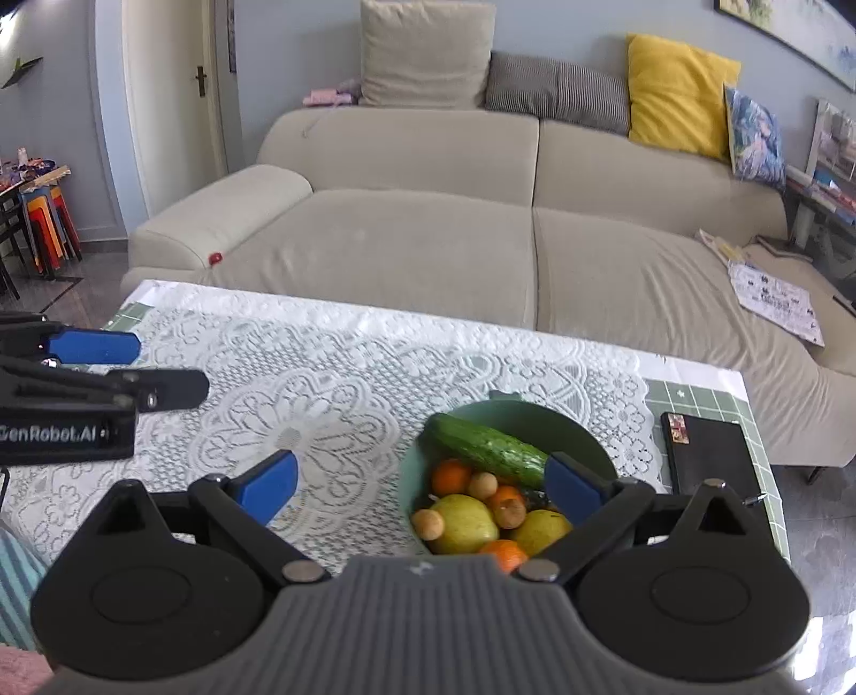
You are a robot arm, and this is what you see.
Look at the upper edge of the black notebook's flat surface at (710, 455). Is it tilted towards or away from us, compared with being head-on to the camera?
Away from us
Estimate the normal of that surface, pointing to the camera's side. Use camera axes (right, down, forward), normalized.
x=0.01, y=-0.79, z=-0.61
